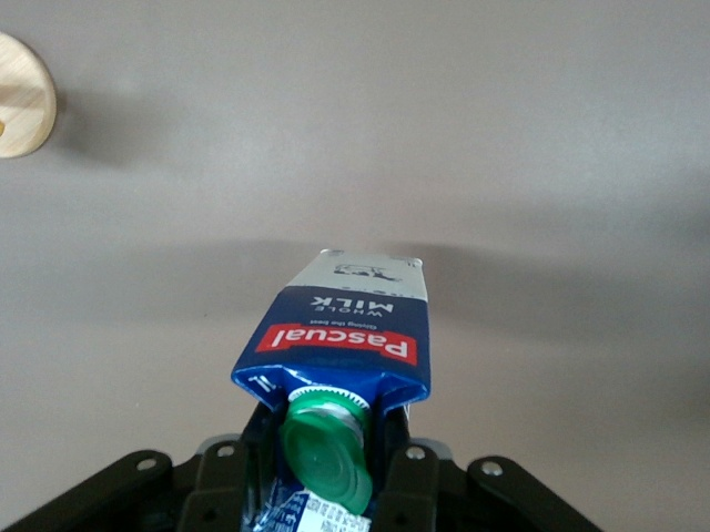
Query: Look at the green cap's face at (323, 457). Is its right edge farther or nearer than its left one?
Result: nearer
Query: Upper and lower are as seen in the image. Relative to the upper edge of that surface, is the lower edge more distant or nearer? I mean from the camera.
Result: more distant
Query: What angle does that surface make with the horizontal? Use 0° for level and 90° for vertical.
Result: 20°
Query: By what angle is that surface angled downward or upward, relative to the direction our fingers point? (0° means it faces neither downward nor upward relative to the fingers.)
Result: downward by 7°
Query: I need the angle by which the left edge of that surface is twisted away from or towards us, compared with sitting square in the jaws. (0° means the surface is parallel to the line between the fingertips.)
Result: away from us by 24°
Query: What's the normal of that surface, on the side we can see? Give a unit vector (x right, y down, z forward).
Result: x=-0.41, y=0.20, z=-0.89
